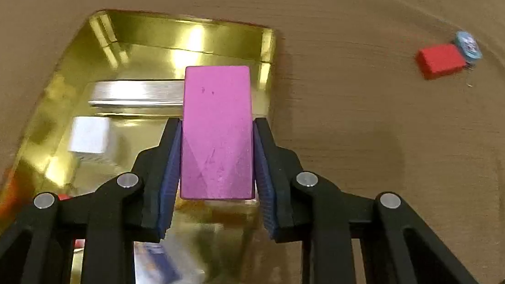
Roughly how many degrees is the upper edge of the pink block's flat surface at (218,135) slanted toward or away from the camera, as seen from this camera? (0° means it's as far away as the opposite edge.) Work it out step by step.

Normal (right, down, forward): x=0.11, y=-0.24, z=-0.97
Result: away from the camera by 15°

